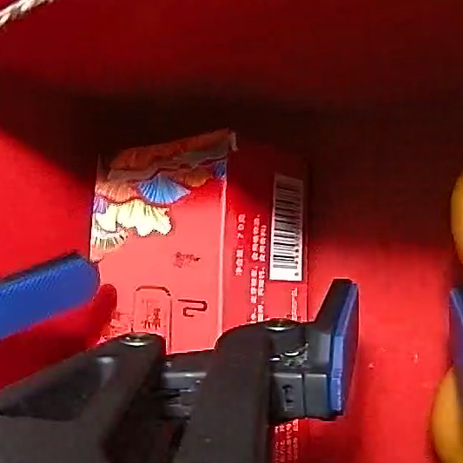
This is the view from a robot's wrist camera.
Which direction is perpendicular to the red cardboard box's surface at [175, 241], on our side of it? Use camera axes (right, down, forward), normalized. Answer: x=-0.72, y=-0.10, z=-0.69
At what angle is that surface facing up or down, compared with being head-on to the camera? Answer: up by 8°
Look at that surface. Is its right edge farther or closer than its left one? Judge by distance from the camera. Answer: closer
